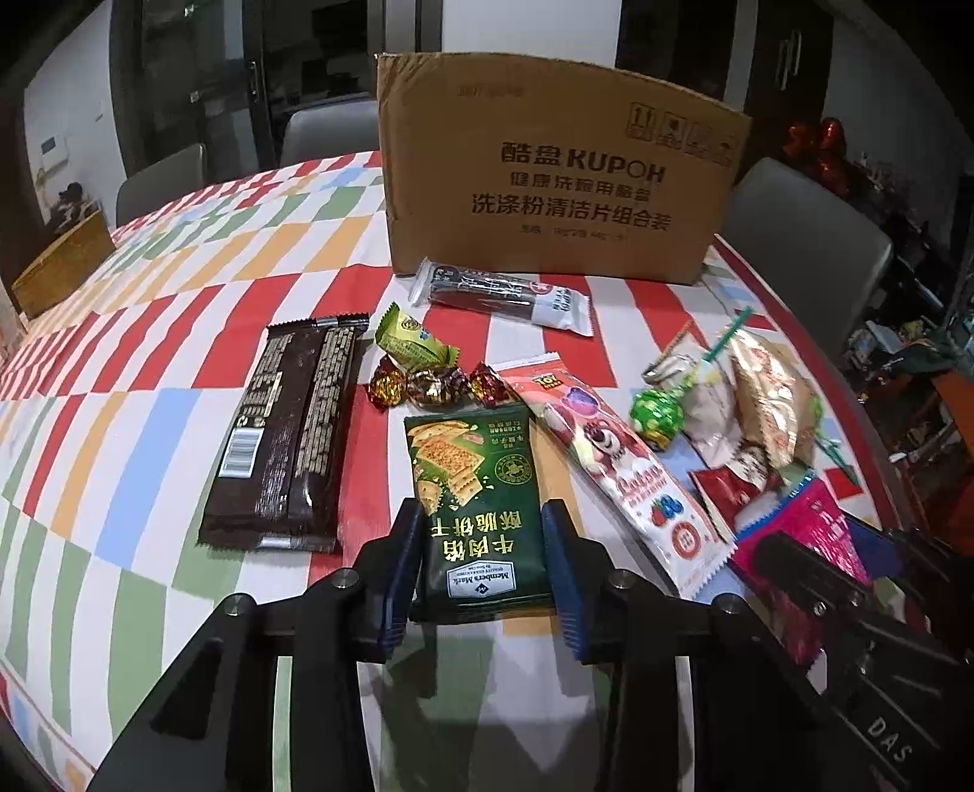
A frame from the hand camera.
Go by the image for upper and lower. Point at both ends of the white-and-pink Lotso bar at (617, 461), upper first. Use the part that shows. (511, 350) and (715, 576)
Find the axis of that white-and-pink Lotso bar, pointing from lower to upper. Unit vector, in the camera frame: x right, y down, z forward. [-0.55, -0.66, 0.52]
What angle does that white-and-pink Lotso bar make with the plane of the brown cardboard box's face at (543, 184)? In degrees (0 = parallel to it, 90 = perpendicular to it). 62°
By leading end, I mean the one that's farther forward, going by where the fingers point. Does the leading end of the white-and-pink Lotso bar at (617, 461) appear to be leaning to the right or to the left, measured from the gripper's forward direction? left
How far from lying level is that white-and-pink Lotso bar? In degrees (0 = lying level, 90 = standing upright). 1°
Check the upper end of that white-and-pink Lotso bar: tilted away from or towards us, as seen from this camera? away
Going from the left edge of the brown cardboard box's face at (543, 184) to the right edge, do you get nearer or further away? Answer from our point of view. further away
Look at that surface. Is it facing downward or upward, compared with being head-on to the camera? down
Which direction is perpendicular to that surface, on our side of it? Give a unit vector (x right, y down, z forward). [0.09, 0.79, -0.61]
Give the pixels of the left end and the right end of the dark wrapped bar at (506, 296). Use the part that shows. (414, 279) and (597, 318)
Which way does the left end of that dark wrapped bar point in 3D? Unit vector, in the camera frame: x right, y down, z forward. [-0.96, -0.24, 0.13]
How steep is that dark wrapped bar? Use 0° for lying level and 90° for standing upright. 1°
